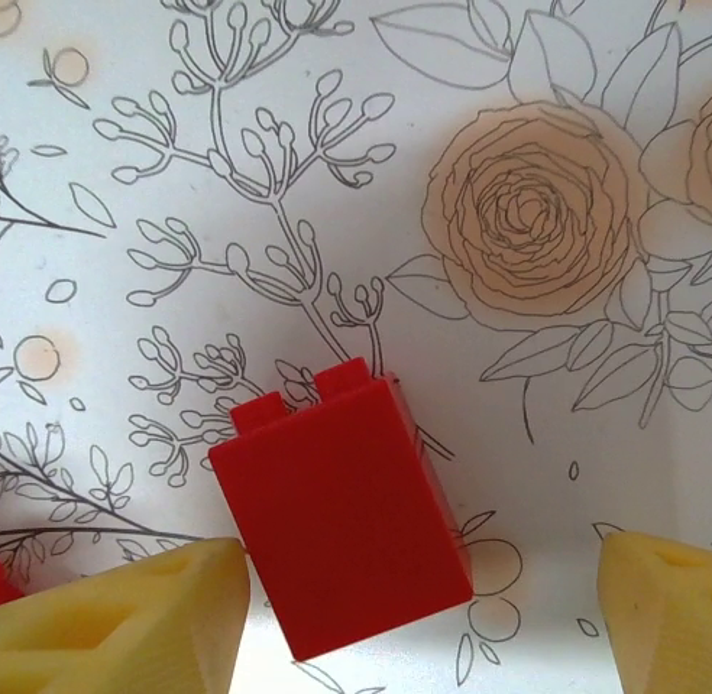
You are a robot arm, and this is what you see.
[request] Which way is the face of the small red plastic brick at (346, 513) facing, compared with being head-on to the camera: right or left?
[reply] left
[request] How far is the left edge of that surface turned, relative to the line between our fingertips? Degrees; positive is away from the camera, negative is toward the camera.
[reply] 3
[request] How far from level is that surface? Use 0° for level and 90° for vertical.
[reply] 2°
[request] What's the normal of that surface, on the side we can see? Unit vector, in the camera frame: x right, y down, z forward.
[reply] x=-0.16, y=0.01, z=-0.99
